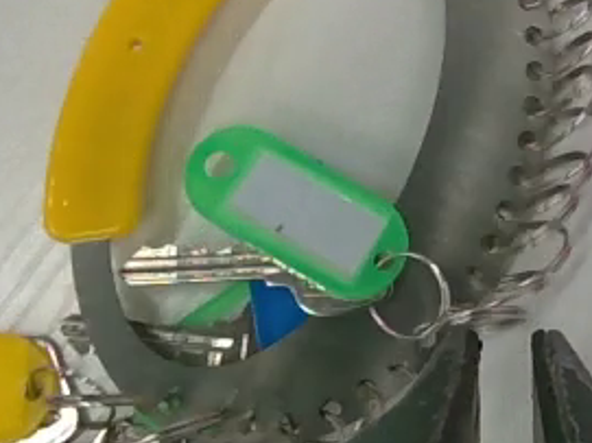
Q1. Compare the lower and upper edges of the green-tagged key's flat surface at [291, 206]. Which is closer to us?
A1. Lower.

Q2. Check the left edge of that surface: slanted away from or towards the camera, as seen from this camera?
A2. Away.

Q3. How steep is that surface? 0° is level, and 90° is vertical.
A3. 9°.

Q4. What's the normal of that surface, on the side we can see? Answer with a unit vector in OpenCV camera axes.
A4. [-0.17, -0.28, -0.94]

